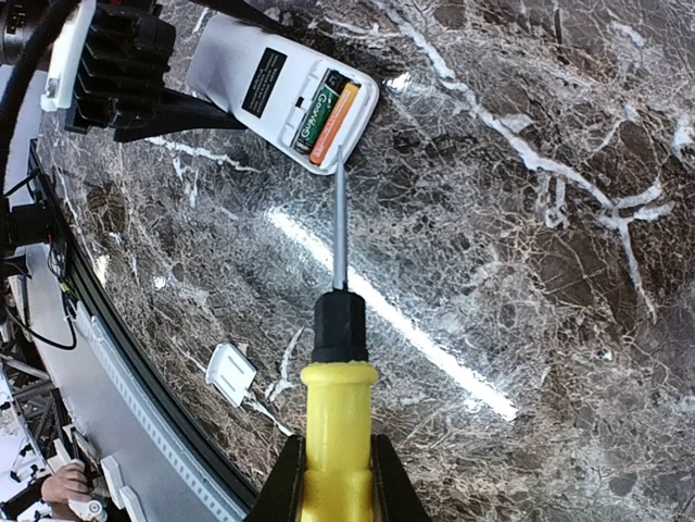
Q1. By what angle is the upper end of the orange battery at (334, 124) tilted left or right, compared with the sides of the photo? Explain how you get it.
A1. Ends: upper (354, 84); lower (313, 163)
Result: 27° right

